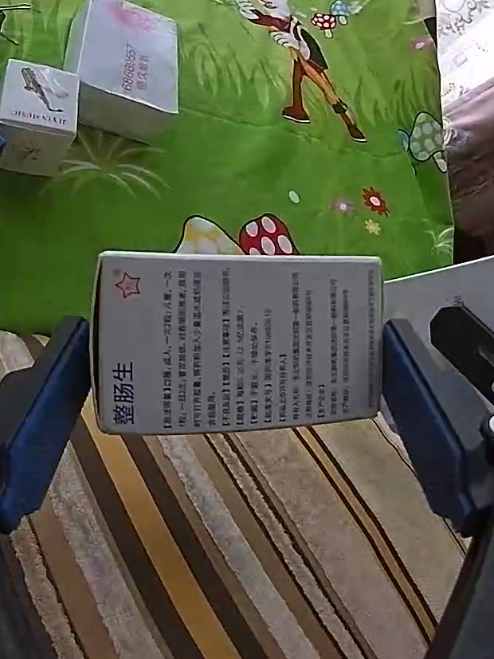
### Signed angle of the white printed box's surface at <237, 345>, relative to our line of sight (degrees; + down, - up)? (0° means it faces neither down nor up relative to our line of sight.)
4

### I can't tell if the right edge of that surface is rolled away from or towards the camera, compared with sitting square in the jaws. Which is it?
Away.

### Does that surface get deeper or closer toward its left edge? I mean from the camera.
Closer.

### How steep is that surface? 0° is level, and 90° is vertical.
29°.

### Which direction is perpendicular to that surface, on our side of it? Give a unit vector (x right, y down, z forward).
[0.26, 0.04, -0.97]

